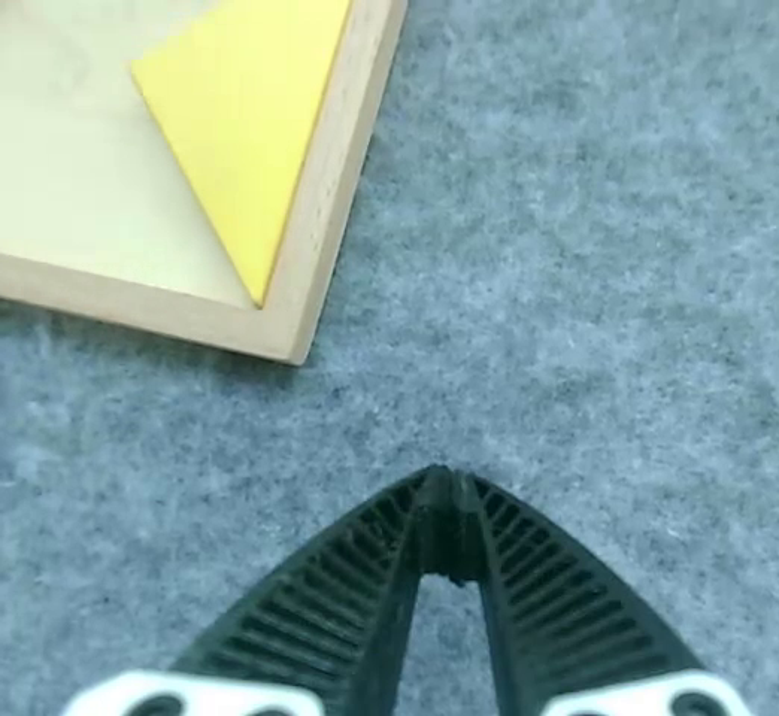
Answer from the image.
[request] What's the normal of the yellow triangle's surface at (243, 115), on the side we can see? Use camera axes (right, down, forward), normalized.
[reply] [-0.28, -0.16, -0.95]
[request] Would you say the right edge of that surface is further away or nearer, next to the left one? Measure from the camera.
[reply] Nearer.
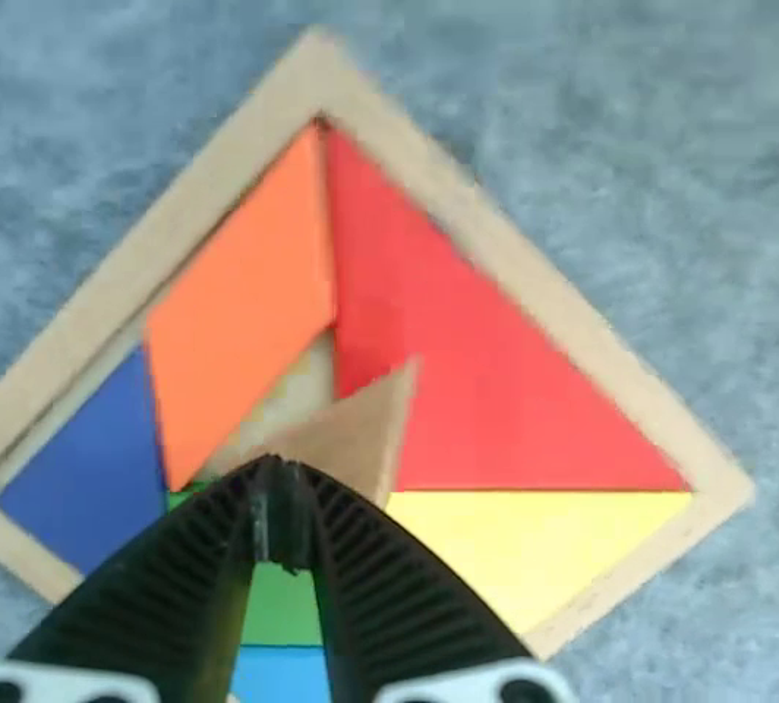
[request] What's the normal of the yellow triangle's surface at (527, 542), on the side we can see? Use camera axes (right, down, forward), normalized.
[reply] [0.09, 0.26, -0.96]
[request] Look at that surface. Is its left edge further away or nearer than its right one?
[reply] Nearer.
